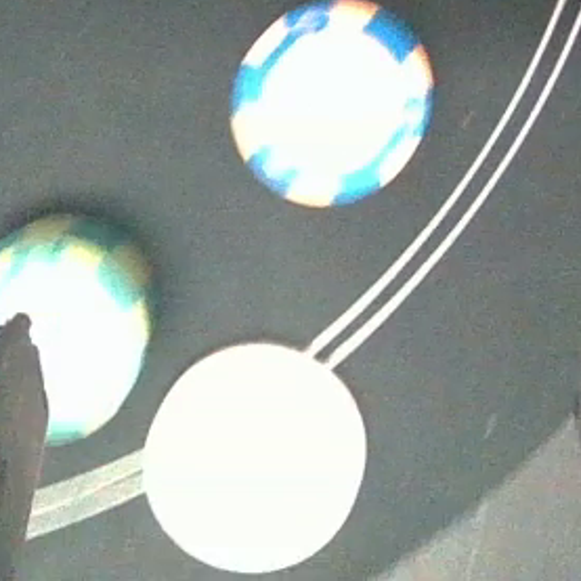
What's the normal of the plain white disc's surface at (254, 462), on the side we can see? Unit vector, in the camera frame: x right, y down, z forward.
x=-0.04, y=0.30, z=-0.95
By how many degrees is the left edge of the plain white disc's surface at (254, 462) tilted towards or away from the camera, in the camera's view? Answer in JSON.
{"direction": "away", "degrees": 5}
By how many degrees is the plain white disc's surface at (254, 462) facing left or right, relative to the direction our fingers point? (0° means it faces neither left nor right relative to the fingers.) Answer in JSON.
{"direction": "left", "degrees": 1}
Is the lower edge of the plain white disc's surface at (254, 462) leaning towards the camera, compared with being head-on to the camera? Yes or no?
No.
